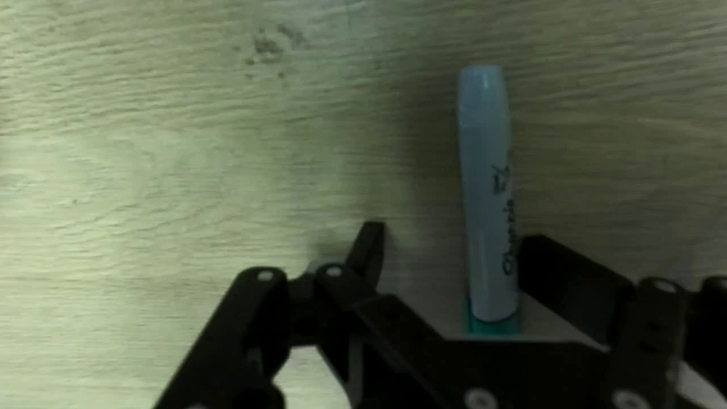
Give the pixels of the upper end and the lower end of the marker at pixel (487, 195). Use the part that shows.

(481, 65) and (492, 323)

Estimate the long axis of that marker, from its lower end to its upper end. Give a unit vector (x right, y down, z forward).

[-0.14, -0.93, -0.34]

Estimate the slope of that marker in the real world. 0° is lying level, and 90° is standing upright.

4°.

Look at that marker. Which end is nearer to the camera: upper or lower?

The upper end.

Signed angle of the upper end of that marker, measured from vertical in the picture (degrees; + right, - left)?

-3

